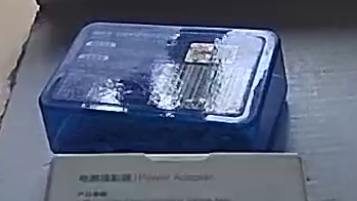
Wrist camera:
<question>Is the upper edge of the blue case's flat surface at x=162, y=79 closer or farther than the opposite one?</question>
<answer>Farther.</answer>
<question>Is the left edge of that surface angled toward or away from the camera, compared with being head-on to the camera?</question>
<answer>Away.</answer>
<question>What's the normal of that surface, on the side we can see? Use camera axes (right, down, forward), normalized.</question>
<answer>(-0.14, -0.73, -0.67)</answer>
